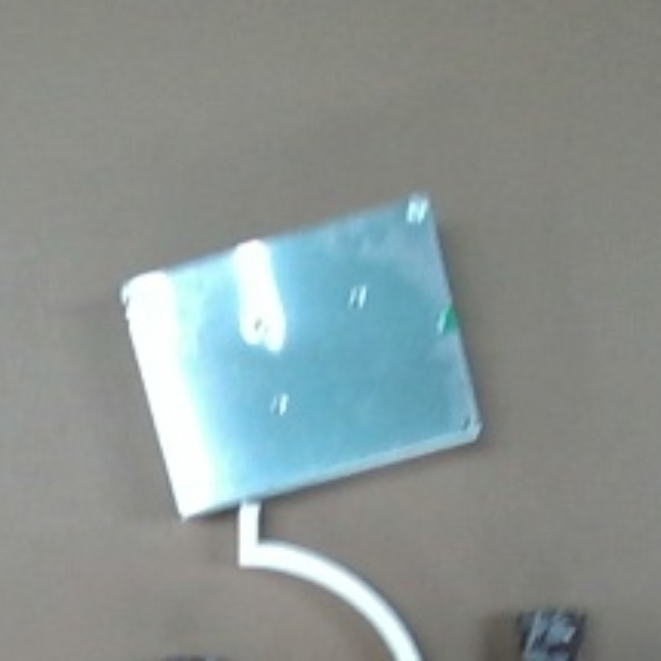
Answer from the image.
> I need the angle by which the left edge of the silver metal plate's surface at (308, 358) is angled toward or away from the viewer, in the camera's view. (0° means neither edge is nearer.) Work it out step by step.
Normal (right, down, forward): [0.07, -0.12, -0.99]
Result: 3° toward the viewer
